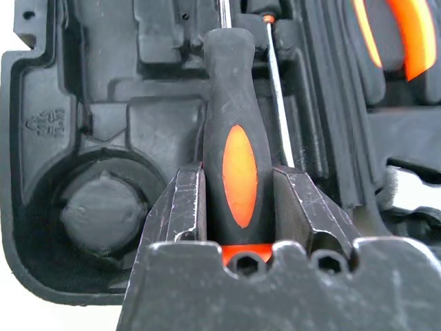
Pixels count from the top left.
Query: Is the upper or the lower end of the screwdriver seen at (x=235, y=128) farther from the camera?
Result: Upper.
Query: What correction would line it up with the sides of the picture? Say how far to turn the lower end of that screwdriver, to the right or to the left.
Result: Turn it left by 7°.
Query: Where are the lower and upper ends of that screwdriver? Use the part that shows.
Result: (x=248, y=244) and (x=220, y=0)
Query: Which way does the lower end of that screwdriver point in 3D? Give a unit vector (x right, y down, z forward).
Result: x=0.10, y=0.97, z=-0.22
